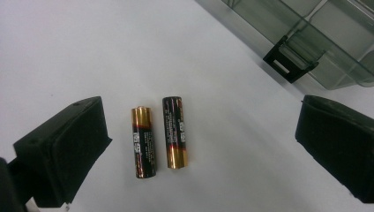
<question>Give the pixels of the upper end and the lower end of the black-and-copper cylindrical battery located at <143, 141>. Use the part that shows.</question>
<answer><140, 107> and <147, 177></answer>
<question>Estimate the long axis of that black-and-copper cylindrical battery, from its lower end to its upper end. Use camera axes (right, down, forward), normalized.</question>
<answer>(-0.11, -0.99, 0.09)</answer>
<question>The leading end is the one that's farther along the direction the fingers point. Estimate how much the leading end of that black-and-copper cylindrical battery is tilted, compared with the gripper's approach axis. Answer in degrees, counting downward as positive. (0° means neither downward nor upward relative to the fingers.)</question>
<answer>-67</answer>
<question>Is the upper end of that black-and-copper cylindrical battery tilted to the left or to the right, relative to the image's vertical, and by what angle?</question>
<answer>to the left by 5 degrees</answer>
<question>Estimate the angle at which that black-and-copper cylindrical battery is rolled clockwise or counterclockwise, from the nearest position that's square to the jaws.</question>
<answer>counterclockwise by 7 degrees</answer>
